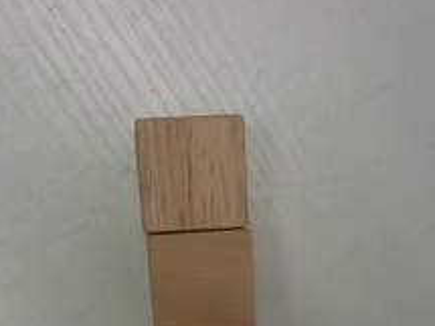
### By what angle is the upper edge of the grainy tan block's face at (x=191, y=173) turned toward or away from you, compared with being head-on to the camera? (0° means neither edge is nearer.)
Away by 3 deg

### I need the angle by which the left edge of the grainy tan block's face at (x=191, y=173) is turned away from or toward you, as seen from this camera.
Toward by 5 deg

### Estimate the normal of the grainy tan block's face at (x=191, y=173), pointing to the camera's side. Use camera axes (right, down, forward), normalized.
x=0.11, y=-0.06, z=-0.99

